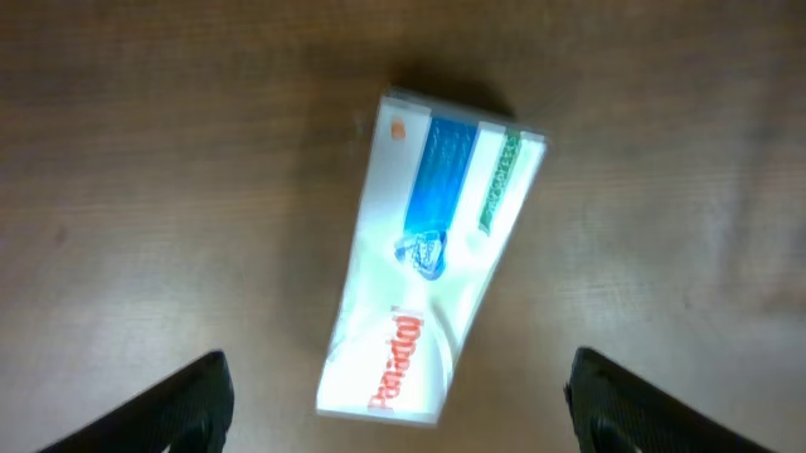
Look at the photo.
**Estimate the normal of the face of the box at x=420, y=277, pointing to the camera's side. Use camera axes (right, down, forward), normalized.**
x=0.06, y=0.47, z=-0.88

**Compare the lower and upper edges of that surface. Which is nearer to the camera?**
The upper edge

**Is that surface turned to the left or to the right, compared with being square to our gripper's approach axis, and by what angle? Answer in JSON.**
{"direction": "right", "degrees": 4}

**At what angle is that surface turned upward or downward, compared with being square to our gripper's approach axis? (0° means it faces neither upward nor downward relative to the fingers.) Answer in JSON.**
{"direction": "down", "degrees": 2}

